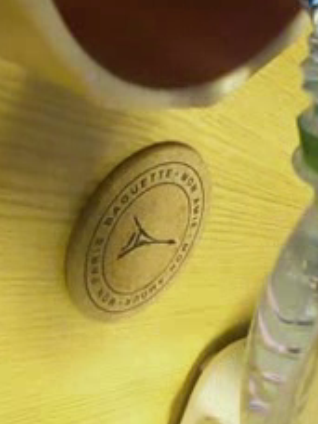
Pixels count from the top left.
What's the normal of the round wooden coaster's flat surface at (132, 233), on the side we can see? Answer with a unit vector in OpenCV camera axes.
x=0.75, y=0.33, z=-0.58
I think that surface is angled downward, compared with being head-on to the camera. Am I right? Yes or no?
yes
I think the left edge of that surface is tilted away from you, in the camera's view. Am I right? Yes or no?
no
